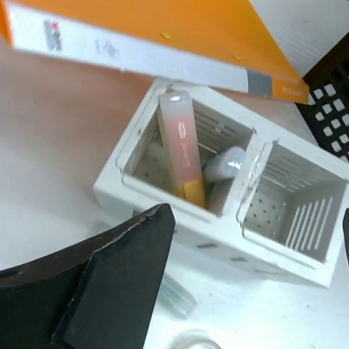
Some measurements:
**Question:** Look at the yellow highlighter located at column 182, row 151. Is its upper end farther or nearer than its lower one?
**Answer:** nearer

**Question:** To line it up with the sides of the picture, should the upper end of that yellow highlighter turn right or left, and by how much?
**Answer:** turn it 10° right

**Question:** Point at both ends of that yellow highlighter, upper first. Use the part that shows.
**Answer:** column 171, row 89 and column 193, row 210

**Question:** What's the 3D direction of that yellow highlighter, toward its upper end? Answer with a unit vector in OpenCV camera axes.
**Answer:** [-0.17, -0.86, -0.48]

